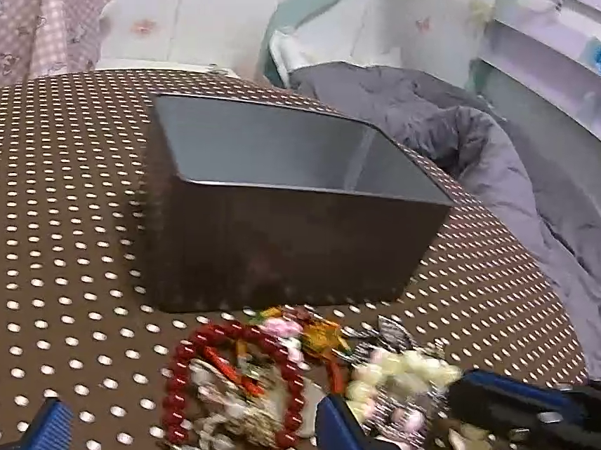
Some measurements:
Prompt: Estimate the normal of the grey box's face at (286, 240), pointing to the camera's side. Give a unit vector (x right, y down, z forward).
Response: (0.34, 0.60, -0.72)

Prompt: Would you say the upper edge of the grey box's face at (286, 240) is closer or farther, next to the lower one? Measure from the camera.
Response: Closer.

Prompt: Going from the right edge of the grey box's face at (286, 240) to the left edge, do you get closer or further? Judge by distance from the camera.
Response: Closer.

